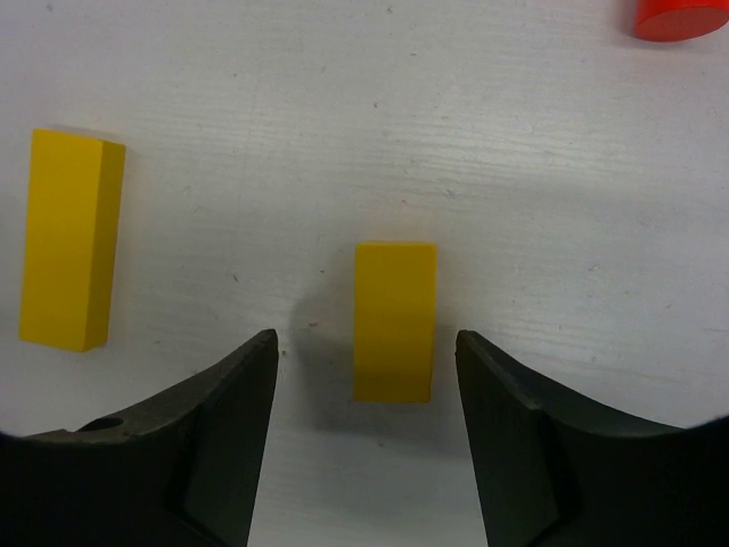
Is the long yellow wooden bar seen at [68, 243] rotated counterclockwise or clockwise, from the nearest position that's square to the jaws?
Clockwise.
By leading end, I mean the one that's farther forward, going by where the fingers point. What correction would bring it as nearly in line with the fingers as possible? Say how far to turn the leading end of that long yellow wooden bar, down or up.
Turn it down by 49°.
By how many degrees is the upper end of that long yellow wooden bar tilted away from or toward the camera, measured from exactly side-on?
Toward the camera by 11°.
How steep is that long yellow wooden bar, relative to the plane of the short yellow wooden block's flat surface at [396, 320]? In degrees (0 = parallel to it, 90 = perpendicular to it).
1°.
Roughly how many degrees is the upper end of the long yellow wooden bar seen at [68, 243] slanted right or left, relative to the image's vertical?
Right by 6°.
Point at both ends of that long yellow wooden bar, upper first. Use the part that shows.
[79, 134] and [58, 351]
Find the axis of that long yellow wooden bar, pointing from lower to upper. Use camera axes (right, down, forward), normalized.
[0.21, -0.97, -0.15]
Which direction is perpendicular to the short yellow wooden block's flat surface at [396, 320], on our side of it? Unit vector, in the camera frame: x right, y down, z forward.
[-0.07, 0.13, -0.99]
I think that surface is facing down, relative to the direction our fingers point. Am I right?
No.
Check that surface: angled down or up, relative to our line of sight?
Down.
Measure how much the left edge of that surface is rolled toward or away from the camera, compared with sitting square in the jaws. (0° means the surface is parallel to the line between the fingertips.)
Away from the camera by 3°.
